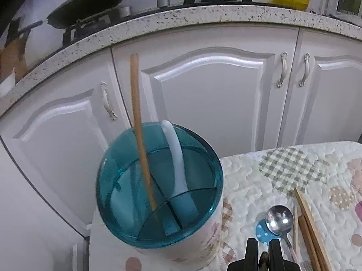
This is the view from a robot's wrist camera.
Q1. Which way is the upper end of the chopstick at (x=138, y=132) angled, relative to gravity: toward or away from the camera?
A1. away

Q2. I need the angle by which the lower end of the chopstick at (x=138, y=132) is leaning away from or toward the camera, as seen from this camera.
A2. 0 degrees

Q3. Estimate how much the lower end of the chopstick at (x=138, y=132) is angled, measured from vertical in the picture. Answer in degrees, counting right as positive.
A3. 7

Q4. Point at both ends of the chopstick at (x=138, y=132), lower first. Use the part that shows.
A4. (x=154, y=210) and (x=134, y=53)

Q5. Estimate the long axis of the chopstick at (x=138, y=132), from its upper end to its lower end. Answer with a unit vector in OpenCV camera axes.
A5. (0.14, 0.99, 0.06)

